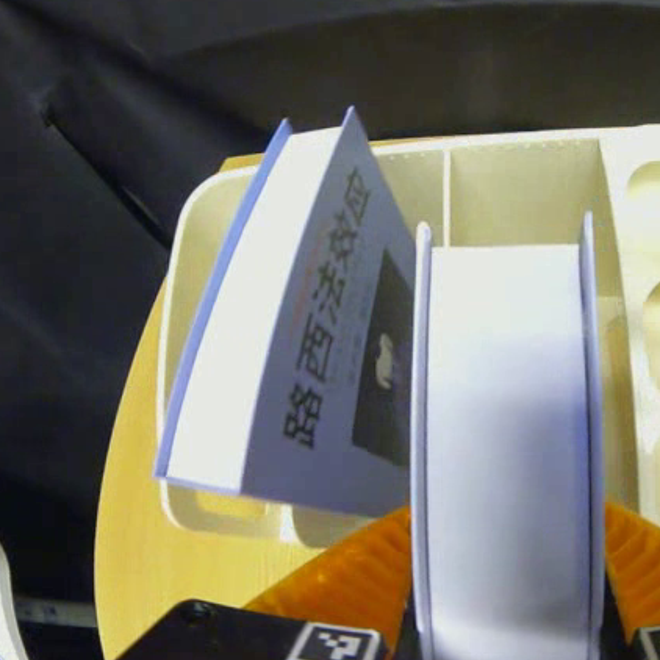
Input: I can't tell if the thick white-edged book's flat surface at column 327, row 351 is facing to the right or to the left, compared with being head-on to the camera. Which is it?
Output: to the right
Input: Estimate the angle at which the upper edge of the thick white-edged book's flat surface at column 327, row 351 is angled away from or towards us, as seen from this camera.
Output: 2 deg away from us
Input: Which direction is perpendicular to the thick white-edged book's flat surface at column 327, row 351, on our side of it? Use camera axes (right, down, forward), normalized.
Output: [0.87, -0.03, -0.49]
